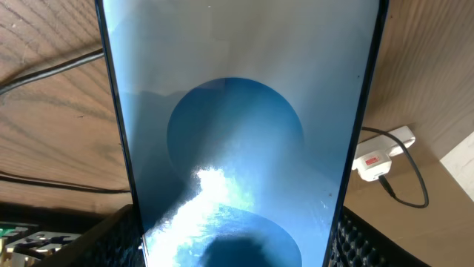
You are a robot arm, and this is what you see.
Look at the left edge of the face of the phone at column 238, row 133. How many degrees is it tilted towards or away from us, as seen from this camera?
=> 0°.
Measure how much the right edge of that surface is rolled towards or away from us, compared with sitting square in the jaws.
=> 0°.
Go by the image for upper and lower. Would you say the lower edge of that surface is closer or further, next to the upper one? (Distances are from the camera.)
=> Further.
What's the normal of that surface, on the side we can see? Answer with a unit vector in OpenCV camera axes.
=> [0.00, 0.35, -0.94]
